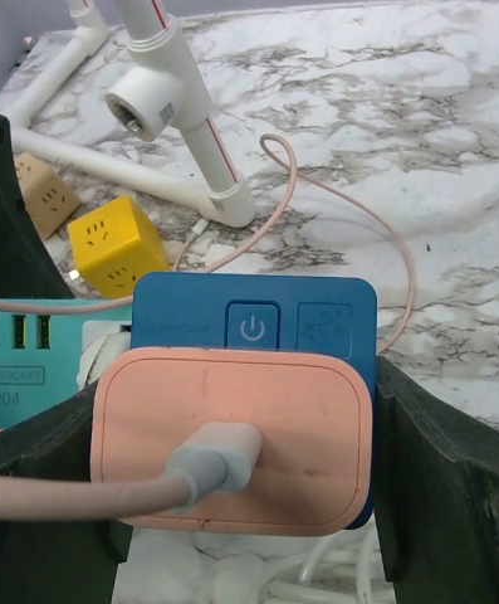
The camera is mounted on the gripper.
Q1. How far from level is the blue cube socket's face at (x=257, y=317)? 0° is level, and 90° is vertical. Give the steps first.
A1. Normal (right, down, forward): [-0.06, -0.11, -0.99]
Up: [-0.32, -0.47, -0.82]
Result: 27 deg.

